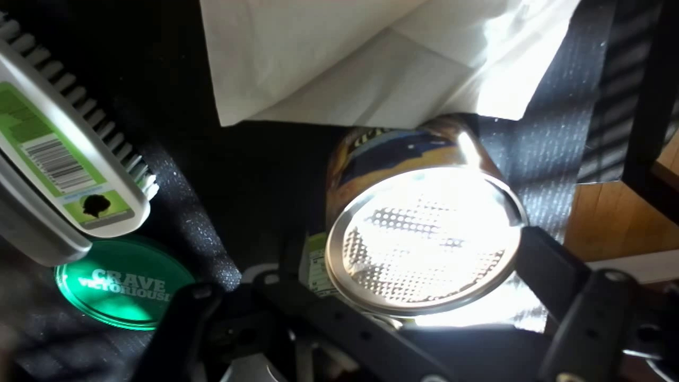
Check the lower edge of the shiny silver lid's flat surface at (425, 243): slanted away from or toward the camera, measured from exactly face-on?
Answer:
away
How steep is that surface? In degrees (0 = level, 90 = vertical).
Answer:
4°
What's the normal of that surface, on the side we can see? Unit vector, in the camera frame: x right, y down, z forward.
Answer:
x=0.01, y=0.53, z=-0.85
